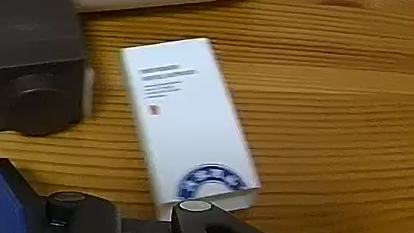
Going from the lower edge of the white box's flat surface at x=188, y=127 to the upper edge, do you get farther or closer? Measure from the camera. Farther
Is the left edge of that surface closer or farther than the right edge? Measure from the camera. Closer
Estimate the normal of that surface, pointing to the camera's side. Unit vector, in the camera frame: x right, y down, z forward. (0.20, -0.59, -0.79)
